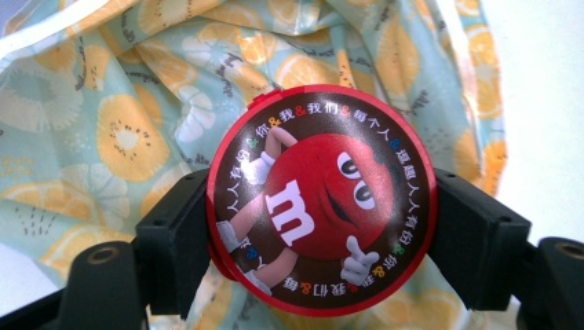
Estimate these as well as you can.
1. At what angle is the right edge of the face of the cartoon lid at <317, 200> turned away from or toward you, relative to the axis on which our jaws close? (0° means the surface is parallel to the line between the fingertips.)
1° away.
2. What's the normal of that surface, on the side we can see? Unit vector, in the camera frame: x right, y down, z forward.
x=0.02, y=-0.03, z=-1.00
